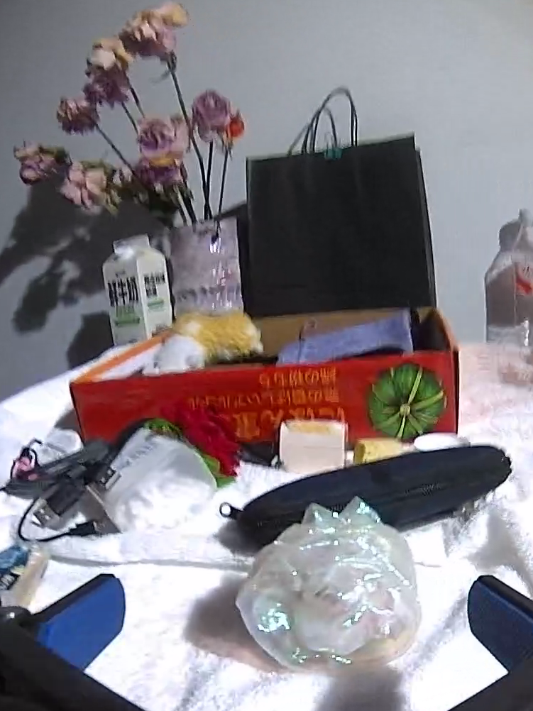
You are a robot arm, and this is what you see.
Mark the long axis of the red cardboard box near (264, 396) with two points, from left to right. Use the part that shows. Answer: (71, 400) and (457, 397)
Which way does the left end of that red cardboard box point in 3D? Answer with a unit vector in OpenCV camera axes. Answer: x=-0.96, y=0.02, z=0.27
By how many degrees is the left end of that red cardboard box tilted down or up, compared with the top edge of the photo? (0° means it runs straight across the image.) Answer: 0 degrees
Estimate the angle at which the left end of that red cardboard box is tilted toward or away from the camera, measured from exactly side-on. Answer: 18 degrees away from the camera
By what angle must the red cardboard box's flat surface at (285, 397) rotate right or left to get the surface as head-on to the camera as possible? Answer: turn it 13 degrees right
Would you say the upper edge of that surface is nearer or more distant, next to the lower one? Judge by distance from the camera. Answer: nearer
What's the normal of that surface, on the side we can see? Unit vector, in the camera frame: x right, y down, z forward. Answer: x=-0.24, y=0.26, z=-0.93
